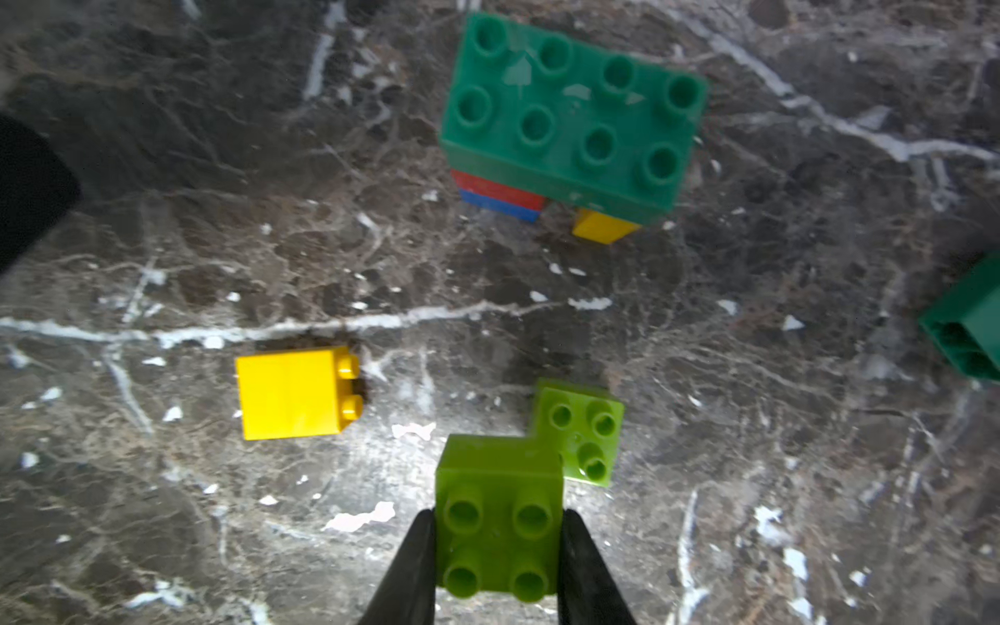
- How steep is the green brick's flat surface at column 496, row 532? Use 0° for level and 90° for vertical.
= 4°
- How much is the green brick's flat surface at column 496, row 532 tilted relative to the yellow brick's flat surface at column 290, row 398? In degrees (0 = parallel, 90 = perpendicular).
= 4°
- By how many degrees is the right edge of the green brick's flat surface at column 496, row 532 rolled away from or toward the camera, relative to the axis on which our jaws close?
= 2° toward
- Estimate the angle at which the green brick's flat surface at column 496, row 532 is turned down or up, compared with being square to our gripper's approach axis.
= 26° up
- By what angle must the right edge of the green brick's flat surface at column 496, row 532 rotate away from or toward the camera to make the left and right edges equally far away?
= Turn it 3° away from the camera
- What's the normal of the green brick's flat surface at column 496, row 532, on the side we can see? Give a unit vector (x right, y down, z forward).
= x=-0.03, y=-0.01, z=-1.00
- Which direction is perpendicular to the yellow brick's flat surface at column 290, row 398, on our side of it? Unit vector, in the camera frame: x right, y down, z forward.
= x=0.01, y=0.05, z=-1.00
